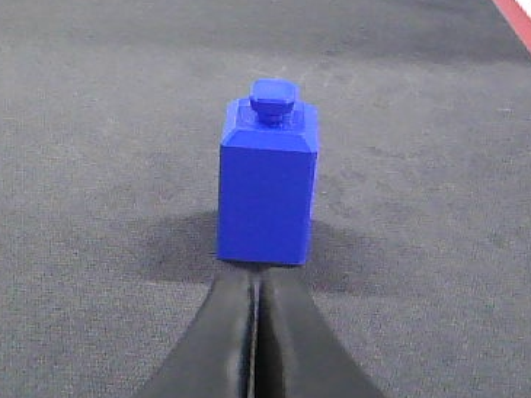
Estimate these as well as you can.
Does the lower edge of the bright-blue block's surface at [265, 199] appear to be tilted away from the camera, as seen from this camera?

yes

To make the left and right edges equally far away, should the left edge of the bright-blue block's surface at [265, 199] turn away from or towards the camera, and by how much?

turn it 4° towards the camera

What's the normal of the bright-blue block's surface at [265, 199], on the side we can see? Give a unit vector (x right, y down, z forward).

(-0.06, 0.56, -0.82)

